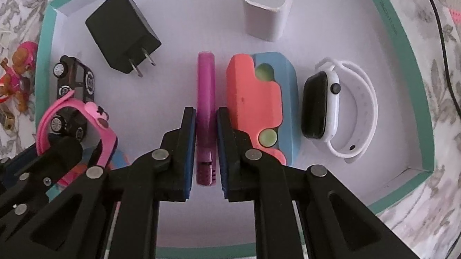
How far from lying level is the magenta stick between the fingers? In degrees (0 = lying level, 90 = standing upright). 0°
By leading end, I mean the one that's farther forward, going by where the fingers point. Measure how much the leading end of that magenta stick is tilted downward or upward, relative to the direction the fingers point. Up by 57°
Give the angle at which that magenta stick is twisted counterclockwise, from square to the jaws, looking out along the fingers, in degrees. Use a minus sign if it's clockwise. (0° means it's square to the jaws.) -1
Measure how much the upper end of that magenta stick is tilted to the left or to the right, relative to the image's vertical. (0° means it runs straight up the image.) Right by 1°
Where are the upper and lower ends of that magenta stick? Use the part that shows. (x=207, y=51) and (x=205, y=186)
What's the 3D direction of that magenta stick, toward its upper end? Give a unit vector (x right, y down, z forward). (-0.01, -1.00, -0.02)
